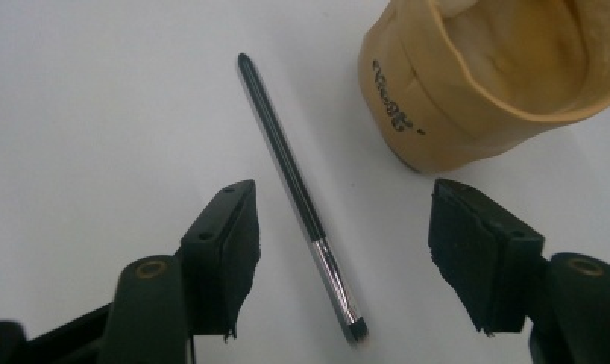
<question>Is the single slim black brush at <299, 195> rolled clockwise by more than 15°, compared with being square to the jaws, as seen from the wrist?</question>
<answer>No.</answer>
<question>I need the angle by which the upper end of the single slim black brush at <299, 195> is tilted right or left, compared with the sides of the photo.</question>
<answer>22° left.</answer>
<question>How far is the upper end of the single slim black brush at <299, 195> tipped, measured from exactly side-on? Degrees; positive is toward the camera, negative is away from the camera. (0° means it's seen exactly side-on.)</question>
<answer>-6</answer>
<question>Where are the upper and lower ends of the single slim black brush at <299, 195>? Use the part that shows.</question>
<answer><242, 53> and <358, 341></answer>
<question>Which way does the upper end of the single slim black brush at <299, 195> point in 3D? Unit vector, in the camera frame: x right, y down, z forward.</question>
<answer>x=-0.37, y=-0.92, z=0.12</answer>
